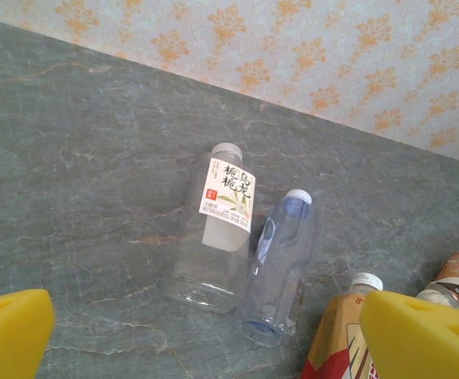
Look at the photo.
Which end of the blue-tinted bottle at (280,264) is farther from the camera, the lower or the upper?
upper
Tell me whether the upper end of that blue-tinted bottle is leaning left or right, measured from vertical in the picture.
right
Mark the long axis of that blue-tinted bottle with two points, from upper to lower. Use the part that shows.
(297,189) and (261,344)
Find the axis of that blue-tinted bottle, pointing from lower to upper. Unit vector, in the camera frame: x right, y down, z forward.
[0.29, -0.64, 0.71]
